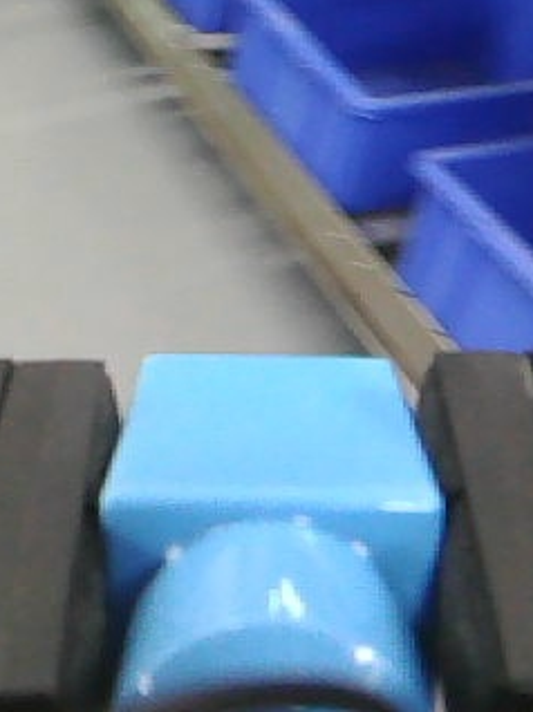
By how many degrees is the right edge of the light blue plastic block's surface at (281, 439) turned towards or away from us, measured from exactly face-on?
away by 3°
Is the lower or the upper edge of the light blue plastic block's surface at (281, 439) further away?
upper
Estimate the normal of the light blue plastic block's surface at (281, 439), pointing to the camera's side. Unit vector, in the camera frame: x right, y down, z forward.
(0.02, -0.88, -0.47)
